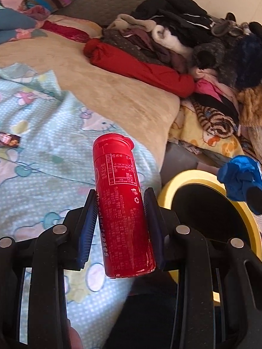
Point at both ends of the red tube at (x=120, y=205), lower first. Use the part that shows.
(x=131, y=277) and (x=110, y=133)
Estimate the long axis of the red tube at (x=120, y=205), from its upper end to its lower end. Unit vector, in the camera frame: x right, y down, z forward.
[0.16, 0.91, -0.38]
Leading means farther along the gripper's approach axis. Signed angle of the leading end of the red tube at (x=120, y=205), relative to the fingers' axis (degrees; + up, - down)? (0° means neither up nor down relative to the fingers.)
45
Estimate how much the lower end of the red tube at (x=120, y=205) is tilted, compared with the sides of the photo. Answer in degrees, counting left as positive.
-8
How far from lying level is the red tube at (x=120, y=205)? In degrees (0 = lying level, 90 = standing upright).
14 degrees.
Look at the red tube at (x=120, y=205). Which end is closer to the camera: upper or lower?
The lower end.
